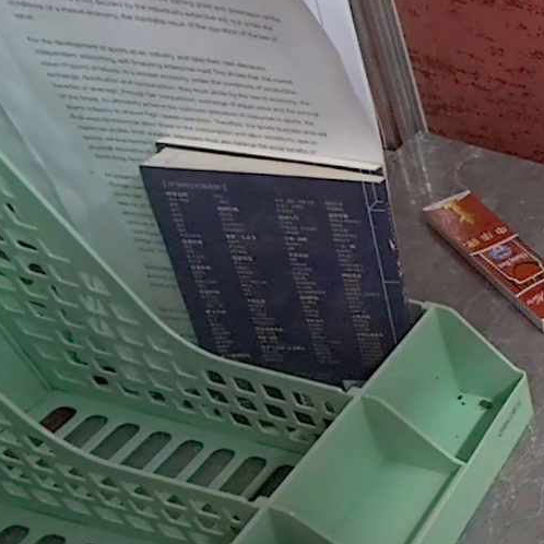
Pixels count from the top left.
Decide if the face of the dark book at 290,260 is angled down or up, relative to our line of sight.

Down

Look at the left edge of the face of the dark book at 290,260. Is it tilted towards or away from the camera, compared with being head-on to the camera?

Away

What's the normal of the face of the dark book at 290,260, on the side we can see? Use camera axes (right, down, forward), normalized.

x=-0.41, y=0.49, z=-0.77

